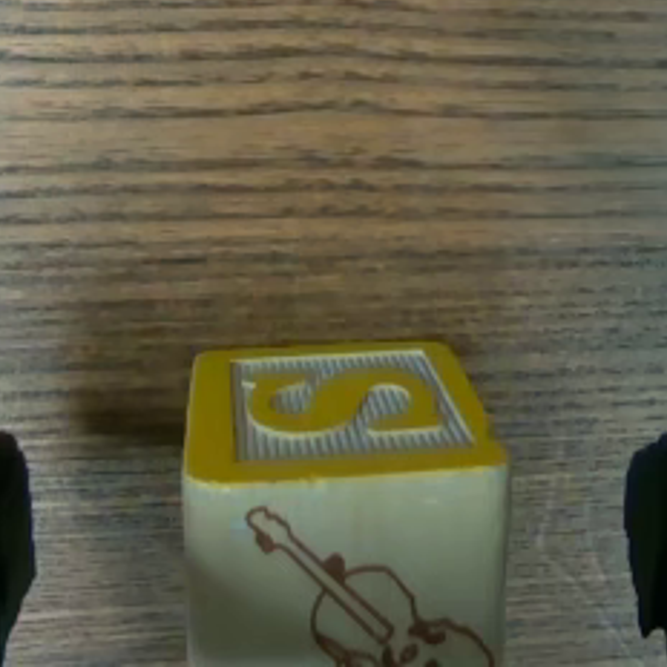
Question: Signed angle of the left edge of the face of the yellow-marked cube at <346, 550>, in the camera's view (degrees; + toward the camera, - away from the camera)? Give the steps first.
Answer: Normal (right, down, forward): x=0.06, y=0.26, z=-0.96
Result: 5

